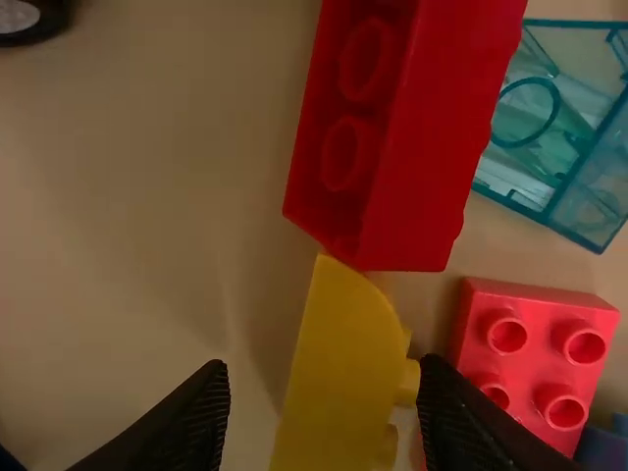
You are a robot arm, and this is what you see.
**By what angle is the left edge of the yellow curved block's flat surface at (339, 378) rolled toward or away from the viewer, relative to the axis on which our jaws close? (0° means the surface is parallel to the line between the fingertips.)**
away from the viewer by 15 degrees

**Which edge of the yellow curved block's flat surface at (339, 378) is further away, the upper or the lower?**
the lower edge

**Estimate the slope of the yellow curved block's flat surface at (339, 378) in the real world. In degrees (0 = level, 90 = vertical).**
8 degrees

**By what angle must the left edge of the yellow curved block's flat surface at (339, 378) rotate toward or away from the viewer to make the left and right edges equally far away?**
turn it toward the viewer by 15 degrees

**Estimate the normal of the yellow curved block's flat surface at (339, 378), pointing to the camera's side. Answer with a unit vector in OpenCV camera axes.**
x=-0.28, y=0.21, z=-0.94

